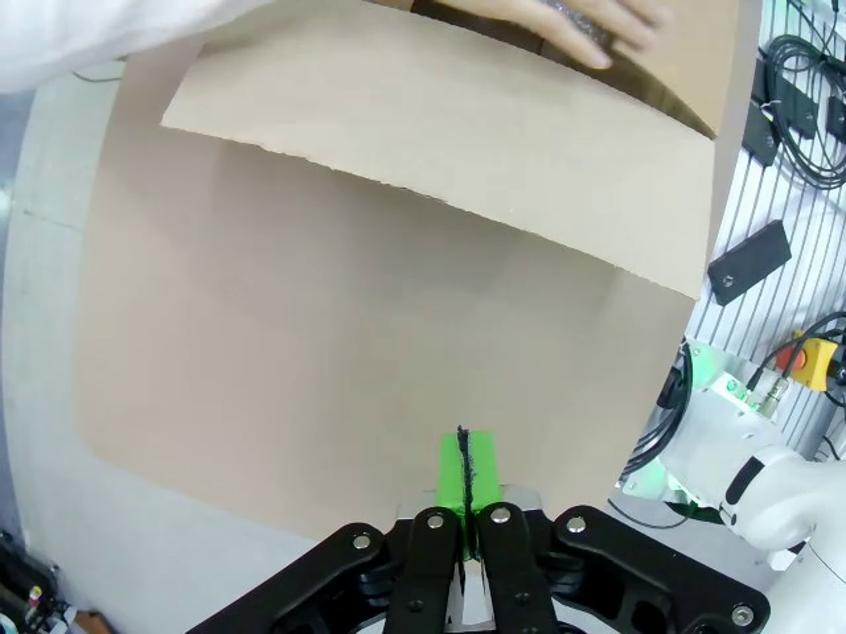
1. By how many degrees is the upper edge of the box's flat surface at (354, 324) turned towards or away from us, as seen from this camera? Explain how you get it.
Normal (right, down, forward): [0.02, 0.23, -0.97]
Result: 14 degrees towards
